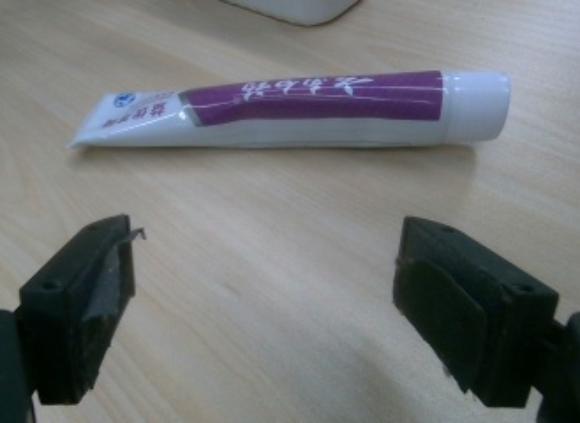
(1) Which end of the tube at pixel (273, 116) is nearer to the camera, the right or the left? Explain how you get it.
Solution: Ends: right (508, 108); left (66, 123)
Axis, left to right (right, down, forward): [0.99, 0.04, -0.16]
Result: right
